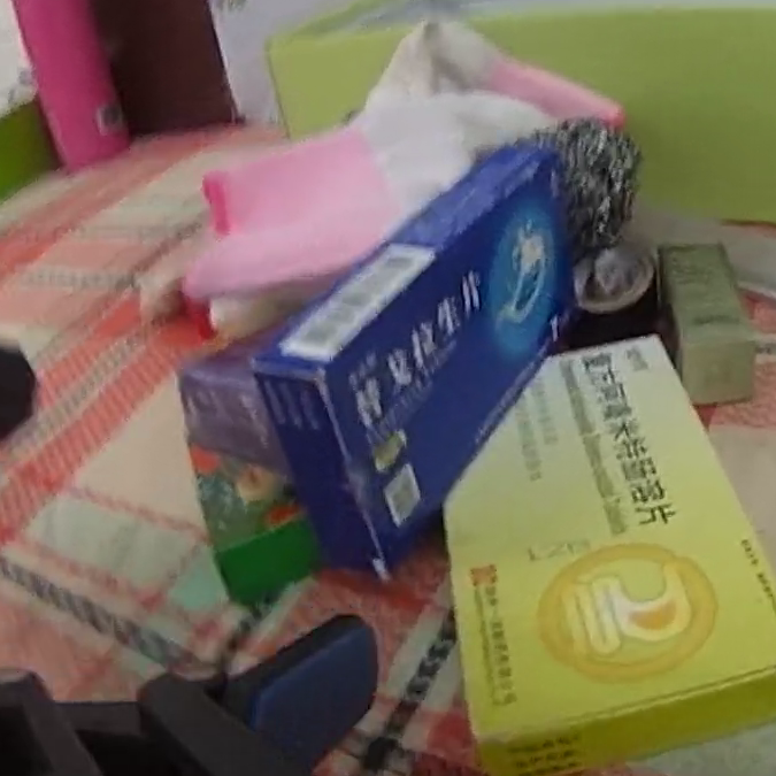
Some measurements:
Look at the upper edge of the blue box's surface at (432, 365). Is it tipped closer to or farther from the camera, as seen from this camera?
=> Closer.
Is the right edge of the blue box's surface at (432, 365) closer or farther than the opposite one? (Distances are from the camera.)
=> Farther.
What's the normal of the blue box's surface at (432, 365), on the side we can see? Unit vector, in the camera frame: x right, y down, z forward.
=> (0.80, 0.13, -0.59)
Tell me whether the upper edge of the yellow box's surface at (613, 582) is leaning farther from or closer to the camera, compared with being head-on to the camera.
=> Farther.
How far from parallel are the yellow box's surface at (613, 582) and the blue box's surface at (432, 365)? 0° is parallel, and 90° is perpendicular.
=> 88 degrees.
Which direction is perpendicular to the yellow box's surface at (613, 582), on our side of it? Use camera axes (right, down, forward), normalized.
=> (-0.25, -0.79, -0.56)
